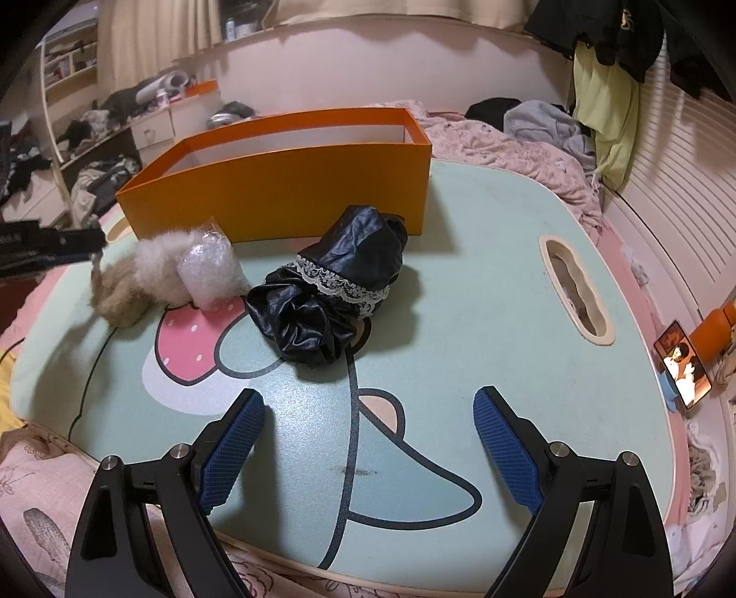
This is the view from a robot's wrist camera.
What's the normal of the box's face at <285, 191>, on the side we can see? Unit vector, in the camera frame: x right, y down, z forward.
x=0.01, y=0.77, z=-0.64
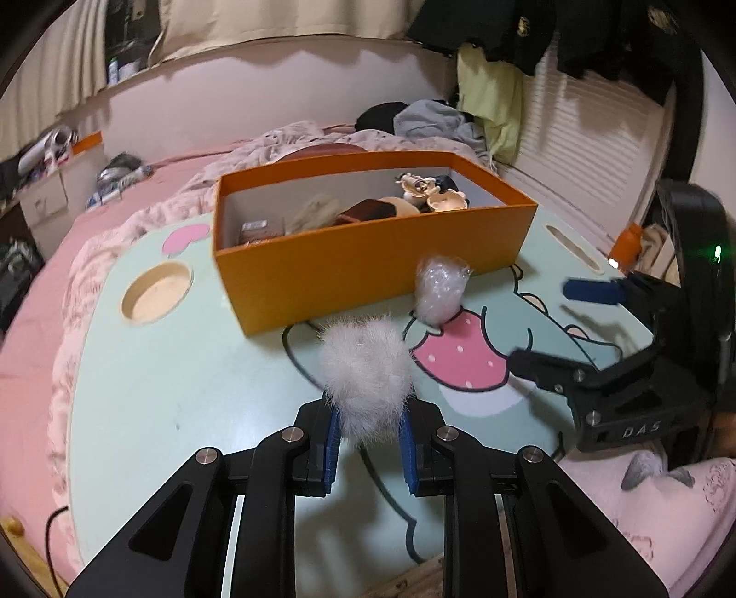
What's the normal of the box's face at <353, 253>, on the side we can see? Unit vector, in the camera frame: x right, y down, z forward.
x=0.38, y=0.69, z=-0.61
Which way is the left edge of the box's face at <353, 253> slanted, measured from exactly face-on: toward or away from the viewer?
Toward.
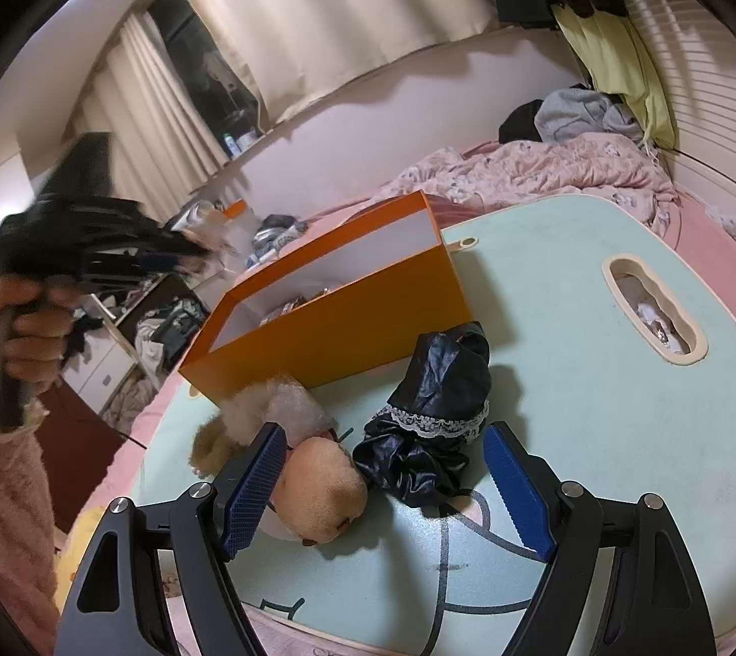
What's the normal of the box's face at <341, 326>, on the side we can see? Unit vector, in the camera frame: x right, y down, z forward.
x=-0.04, y=0.62, z=-0.78
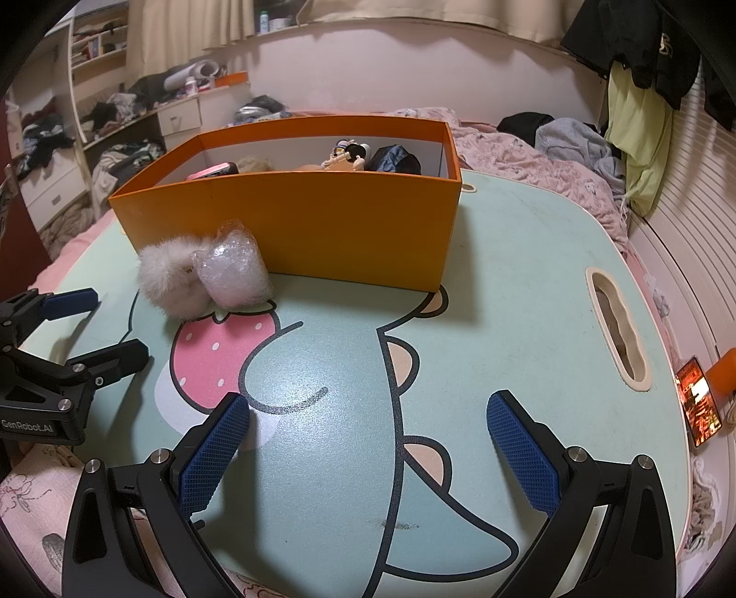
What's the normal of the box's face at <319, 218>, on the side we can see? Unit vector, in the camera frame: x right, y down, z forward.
x=-0.18, y=0.76, z=-0.62
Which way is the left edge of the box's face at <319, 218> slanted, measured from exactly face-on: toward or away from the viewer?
Away.
